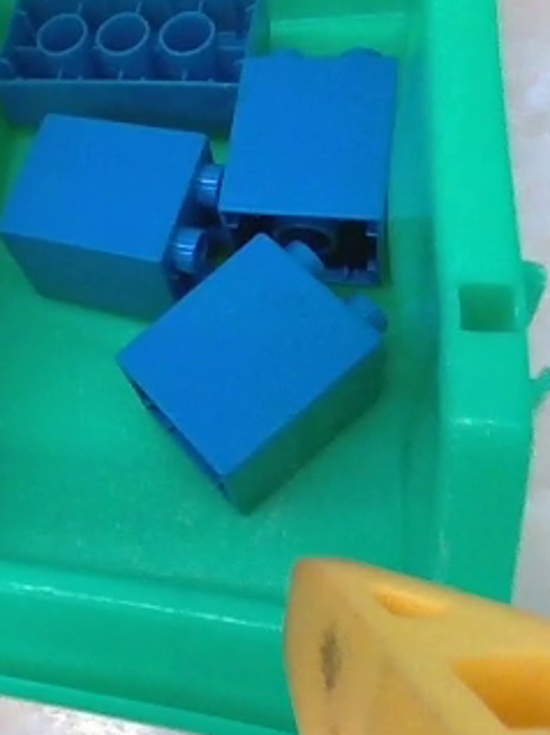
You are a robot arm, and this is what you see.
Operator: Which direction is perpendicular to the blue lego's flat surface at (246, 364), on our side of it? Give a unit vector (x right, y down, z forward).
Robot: x=-0.10, y=-0.32, z=-0.94
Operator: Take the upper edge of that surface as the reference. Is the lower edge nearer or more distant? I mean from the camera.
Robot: Nearer.
